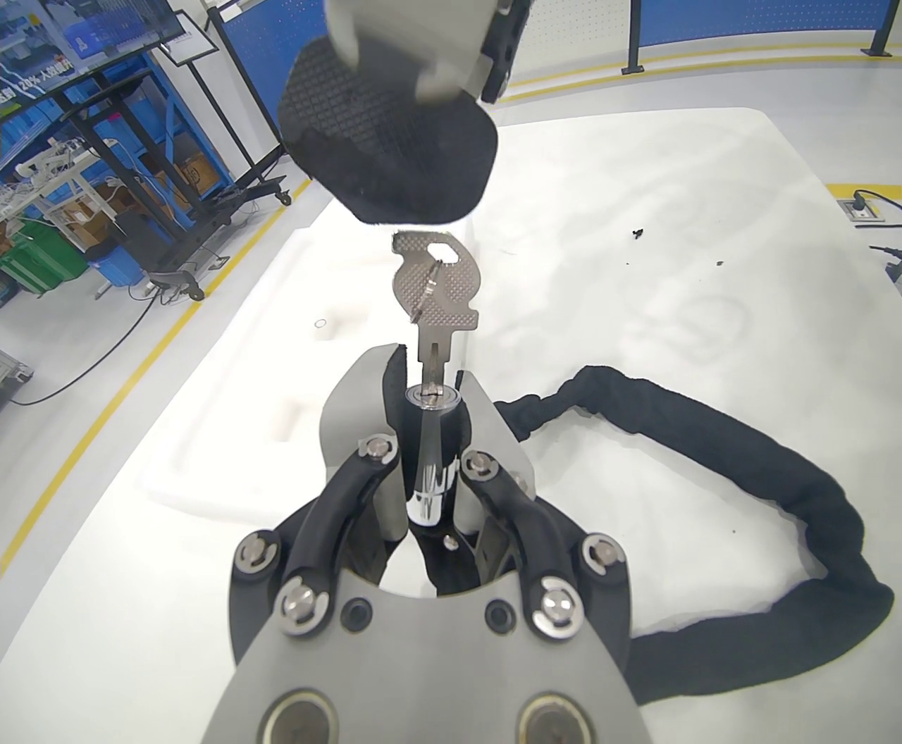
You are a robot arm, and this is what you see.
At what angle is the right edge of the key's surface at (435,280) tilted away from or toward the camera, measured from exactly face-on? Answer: 1 degree away
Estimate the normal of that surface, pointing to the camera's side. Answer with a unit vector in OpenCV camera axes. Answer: (0.07, 0.15, -0.99)
